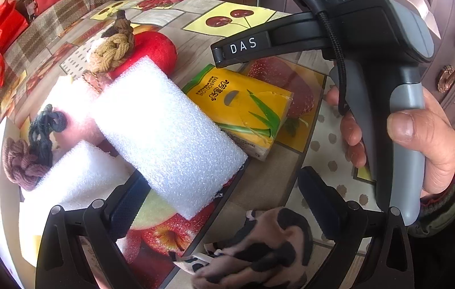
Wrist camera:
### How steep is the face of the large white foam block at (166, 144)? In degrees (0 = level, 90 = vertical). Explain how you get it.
Normal (right, down, forward): (0.16, 0.04, -0.99)
Up: (-0.01, -0.42, -0.91)
Result: 29 degrees

